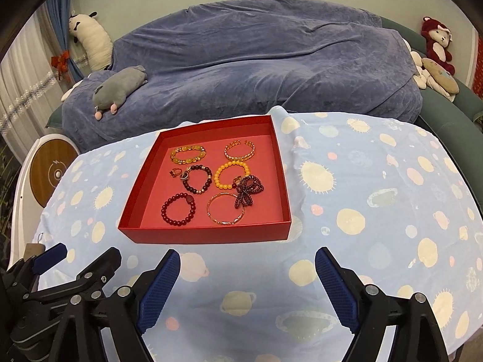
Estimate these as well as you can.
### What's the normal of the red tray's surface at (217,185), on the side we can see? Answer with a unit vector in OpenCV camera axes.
[-0.14, -0.65, -0.74]

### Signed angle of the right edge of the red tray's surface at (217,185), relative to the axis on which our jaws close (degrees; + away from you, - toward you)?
-6

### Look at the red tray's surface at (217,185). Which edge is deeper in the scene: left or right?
The left edge.

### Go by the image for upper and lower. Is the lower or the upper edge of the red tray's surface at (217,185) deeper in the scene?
The upper edge.

